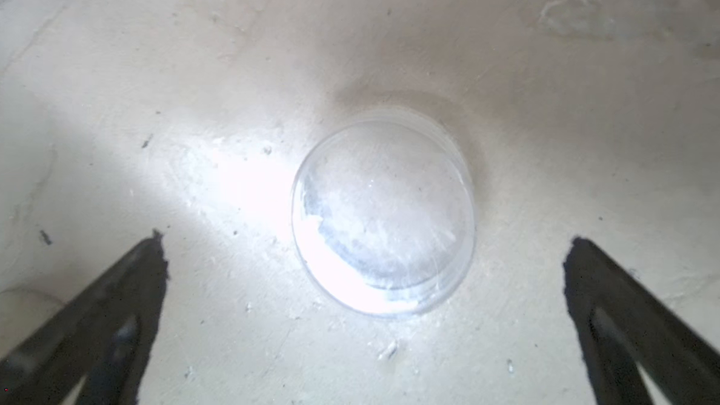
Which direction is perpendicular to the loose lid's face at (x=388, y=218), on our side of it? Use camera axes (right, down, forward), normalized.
[-0.18, 0.39, -0.90]
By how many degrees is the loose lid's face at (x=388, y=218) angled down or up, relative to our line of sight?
25 deg down.
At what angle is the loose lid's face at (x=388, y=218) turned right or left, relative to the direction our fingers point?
10 deg left.
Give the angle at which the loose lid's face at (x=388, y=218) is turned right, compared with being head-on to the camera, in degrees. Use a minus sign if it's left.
-7
